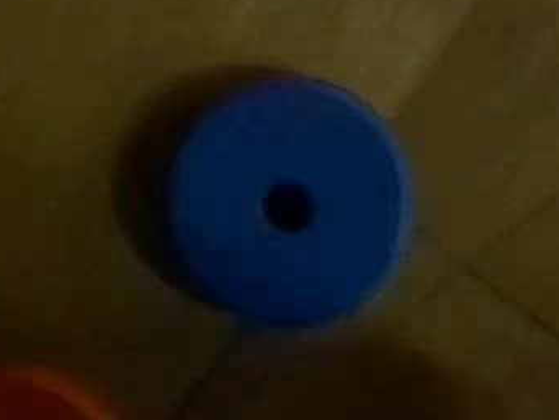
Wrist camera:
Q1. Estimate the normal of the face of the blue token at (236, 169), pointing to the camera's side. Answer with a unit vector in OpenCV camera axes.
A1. x=-0.06, y=0.09, z=-0.99

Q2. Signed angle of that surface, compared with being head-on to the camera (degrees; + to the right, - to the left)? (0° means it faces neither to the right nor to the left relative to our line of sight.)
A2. -5

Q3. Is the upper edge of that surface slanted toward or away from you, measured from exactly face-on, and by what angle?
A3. toward by 4°

